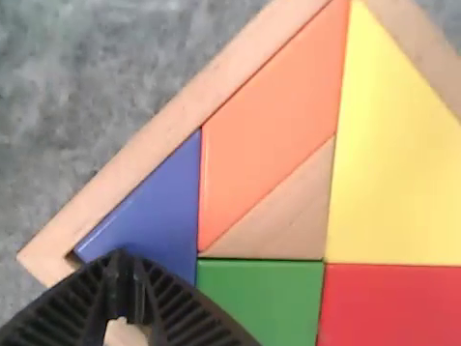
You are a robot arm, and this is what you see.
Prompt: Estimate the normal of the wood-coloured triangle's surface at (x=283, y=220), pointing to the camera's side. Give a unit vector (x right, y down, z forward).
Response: (0.14, 0.17, -0.98)

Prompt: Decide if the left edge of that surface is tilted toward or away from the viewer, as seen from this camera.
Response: Toward the viewer.

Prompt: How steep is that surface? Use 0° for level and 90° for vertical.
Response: 2 deg.

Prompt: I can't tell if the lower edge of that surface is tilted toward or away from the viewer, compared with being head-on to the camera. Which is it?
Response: Away from the viewer.

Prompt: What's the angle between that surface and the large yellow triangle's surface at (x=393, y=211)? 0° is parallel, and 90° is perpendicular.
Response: 3 deg.

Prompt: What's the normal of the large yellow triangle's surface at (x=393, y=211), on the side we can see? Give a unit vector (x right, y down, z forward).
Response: (0.16, 0.13, -0.98)

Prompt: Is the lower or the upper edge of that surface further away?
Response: The lower edge.

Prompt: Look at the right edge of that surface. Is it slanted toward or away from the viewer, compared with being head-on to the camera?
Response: Away from the viewer.

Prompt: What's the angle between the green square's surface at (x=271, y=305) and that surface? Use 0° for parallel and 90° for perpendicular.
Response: 4 deg.

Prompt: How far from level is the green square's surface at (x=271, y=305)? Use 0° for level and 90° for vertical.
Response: 3 deg.

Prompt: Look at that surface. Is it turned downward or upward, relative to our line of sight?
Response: Downward.

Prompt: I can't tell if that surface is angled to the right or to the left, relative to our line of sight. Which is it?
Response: To the right.

